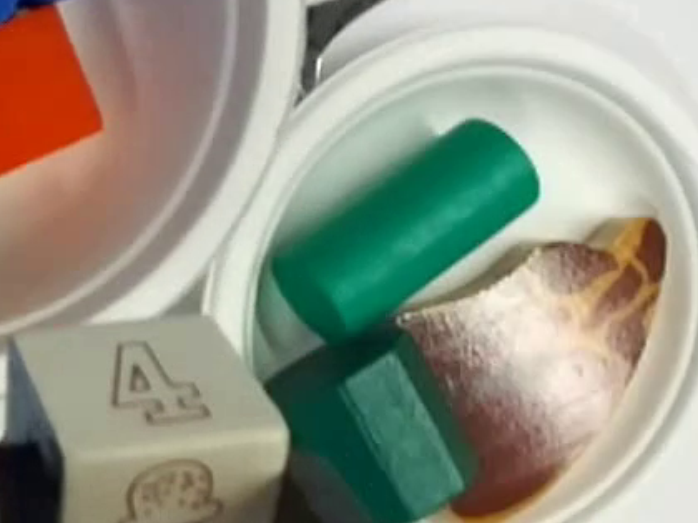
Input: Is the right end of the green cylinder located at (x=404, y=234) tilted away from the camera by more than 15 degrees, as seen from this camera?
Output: Yes.
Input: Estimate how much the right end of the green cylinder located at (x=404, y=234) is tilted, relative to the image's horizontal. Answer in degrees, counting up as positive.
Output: 36
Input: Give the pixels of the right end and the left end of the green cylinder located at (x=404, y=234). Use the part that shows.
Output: (x=520, y=148) and (x=296, y=313)
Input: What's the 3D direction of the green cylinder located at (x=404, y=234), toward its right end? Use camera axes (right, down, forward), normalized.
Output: (0.74, -0.57, 0.37)
